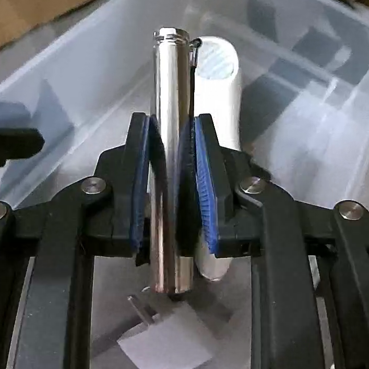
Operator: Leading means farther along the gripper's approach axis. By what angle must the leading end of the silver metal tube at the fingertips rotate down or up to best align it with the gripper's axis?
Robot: Turn it down by 50°
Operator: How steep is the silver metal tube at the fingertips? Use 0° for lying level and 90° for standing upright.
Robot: 17°
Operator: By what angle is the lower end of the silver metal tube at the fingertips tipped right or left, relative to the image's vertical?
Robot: Left by 3°
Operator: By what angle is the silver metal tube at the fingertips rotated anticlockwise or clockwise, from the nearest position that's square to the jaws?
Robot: Clockwise by 4°
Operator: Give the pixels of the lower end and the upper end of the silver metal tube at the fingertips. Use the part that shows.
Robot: (161, 293) and (176, 27)
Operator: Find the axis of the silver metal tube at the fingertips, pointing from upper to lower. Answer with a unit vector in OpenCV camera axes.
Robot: (-0.04, 1.00, -0.02)
